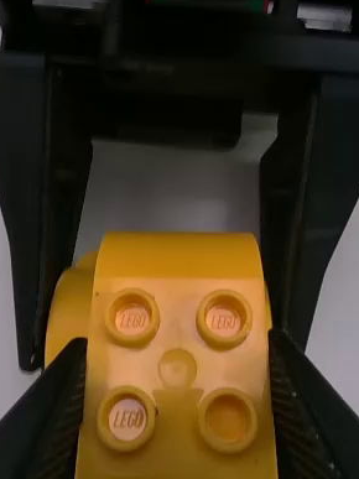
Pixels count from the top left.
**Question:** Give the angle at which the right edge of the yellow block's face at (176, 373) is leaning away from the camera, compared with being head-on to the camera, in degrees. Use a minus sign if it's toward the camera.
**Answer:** 0

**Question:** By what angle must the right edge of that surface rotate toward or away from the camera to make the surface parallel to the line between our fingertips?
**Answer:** 0°

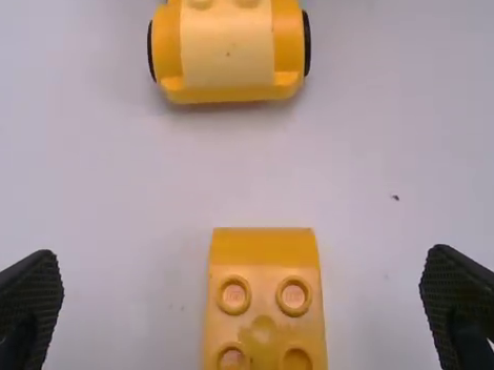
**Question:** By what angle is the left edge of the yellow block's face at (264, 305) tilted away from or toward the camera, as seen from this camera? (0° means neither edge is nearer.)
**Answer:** Away by 2°

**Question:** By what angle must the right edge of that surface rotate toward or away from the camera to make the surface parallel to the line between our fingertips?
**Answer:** Turn it away from the camera by 4°

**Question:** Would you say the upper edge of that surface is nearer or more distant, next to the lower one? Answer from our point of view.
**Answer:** More distant

